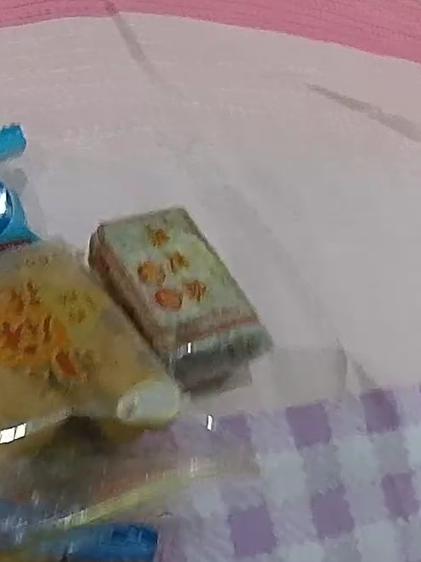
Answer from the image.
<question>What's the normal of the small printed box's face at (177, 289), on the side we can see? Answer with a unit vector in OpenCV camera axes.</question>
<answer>[0.31, -0.61, -0.73]</answer>
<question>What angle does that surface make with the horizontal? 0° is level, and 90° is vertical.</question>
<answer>6 degrees.</answer>
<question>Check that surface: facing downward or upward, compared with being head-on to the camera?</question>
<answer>Up.</answer>
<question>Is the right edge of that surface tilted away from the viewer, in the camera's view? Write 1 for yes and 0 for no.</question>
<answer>1</answer>
